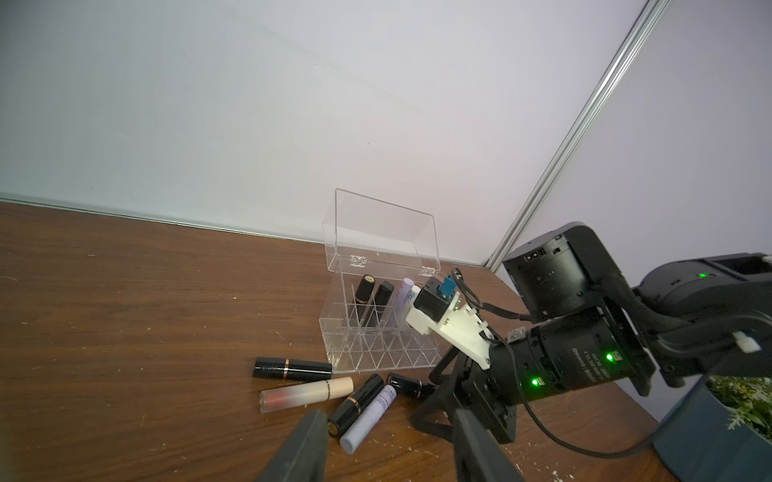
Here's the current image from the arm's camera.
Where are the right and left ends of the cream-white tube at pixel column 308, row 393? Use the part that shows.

column 353, row 384 and column 259, row 403

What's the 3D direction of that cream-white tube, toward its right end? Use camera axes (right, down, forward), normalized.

(0.85, 0.09, 0.52)

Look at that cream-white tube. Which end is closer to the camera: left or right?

Left.

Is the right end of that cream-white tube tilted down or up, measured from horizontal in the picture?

Up.

